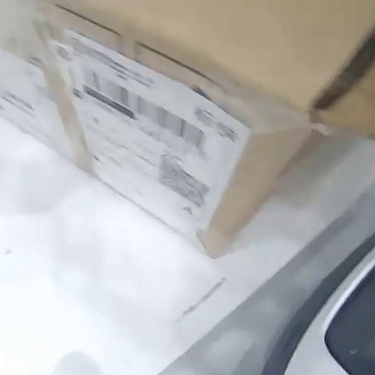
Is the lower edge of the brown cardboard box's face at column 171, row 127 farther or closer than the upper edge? farther
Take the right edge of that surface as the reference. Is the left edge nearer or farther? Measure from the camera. farther
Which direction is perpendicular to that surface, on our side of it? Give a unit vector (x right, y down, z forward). x=-0.56, y=0.76, z=-0.32
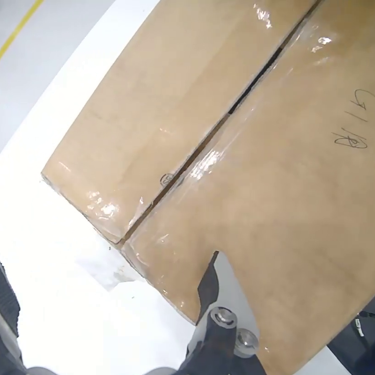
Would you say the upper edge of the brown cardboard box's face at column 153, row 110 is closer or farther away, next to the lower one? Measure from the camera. farther away
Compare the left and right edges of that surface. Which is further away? the left edge
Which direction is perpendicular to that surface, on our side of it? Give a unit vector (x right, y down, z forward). x=-0.15, y=-0.36, z=-0.92
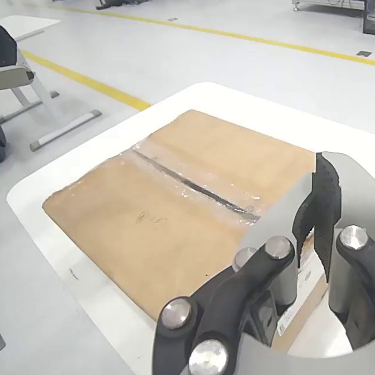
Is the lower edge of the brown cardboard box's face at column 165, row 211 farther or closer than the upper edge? closer
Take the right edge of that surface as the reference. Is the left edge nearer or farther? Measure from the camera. farther
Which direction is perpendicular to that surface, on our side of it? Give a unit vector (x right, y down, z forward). x=-0.36, y=-0.67, z=-0.64
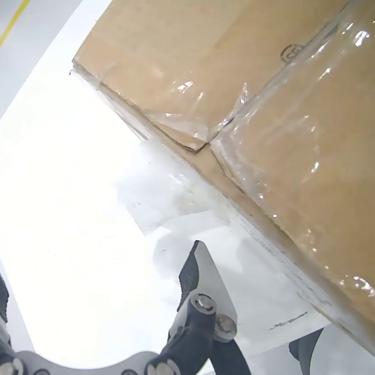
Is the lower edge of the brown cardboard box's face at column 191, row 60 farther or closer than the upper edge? closer
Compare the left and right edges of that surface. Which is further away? the left edge
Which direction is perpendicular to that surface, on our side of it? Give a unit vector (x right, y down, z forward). x=-0.19, y=-0.27, z=-0.94
